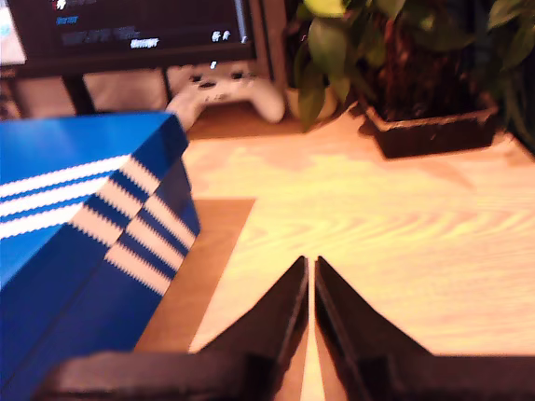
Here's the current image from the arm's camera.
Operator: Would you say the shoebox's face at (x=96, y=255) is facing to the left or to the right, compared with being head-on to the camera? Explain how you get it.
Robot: Normal (right, down, forward): x=0.97, y=0.04, z=-0.22
Result: To the right.
